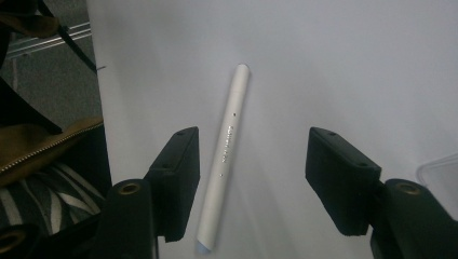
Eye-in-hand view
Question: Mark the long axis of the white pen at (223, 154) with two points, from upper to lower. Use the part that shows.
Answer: (242, 64) and (202, 253)

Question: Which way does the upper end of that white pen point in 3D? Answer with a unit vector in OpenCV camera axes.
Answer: x=0.20, y=-0.93, z=0.30

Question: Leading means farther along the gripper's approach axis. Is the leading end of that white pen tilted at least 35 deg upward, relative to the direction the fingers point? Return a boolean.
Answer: True

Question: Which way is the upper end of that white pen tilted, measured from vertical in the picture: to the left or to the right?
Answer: To the right.

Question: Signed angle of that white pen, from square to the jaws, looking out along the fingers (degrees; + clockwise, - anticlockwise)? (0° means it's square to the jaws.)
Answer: 14

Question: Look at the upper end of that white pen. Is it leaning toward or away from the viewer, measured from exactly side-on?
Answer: Away from the viewer.

